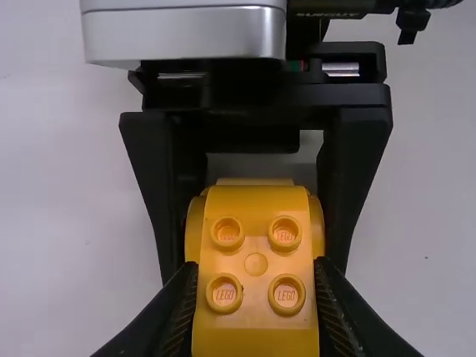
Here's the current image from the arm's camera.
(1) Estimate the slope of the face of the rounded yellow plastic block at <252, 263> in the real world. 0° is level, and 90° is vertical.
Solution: 5°.
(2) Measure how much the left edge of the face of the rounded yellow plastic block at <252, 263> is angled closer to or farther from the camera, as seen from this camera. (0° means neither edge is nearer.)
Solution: 0°.
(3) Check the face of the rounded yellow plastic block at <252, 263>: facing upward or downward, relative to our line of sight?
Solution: Upward.
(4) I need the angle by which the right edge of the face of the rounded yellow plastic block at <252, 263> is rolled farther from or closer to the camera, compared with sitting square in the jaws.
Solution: 1° farther from the camera.
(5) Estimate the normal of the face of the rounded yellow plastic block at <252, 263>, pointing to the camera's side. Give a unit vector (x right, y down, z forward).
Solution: (-0.03, -0.48, -0.88)
